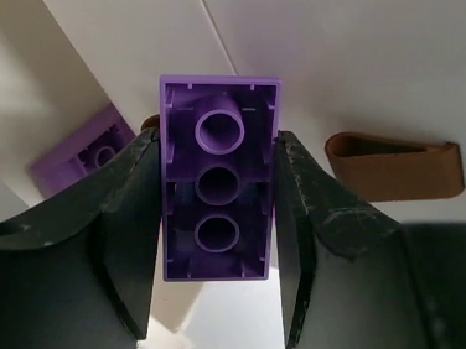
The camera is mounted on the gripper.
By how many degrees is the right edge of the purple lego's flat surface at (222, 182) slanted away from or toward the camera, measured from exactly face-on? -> 0 deg
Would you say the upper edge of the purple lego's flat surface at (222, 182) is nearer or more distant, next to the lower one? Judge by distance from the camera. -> nearer
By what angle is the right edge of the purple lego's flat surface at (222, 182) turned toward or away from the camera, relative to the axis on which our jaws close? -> 3 deg away from the camera
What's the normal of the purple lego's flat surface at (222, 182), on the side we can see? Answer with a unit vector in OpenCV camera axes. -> [0.03, 0.36, -0.93]
